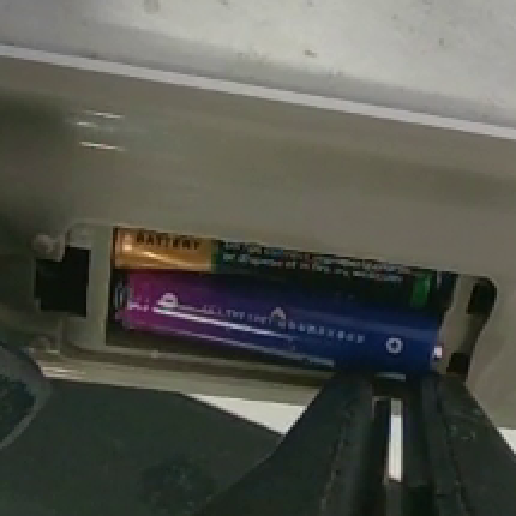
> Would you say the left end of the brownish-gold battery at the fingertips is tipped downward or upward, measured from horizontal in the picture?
up
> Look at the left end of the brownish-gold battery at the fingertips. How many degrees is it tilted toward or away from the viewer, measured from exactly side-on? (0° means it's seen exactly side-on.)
5° toward
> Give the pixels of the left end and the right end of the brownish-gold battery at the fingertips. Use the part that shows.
(x=113, y=240) and (x=449, y=291)
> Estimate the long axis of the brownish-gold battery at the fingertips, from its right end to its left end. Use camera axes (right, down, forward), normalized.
(-0.99, -0.15, -0.06)
